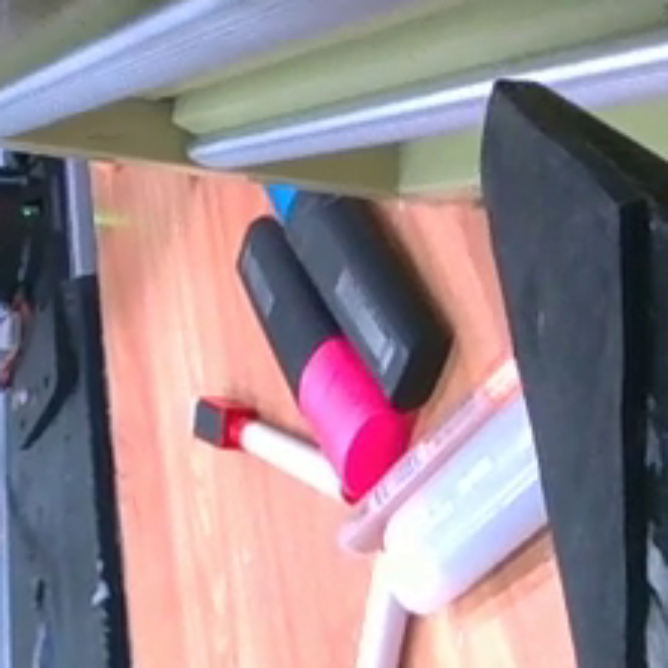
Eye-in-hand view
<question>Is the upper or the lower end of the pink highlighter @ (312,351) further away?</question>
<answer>Upper</answer>
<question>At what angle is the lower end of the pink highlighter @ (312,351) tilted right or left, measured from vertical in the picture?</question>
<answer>29° right</answer>
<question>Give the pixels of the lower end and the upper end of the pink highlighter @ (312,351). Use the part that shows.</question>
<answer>(385,483) and (244,226)</answer>
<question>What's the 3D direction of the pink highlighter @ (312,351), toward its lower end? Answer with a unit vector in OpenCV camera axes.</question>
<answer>x=0.34, y=0.58, z=-0.74</answer>
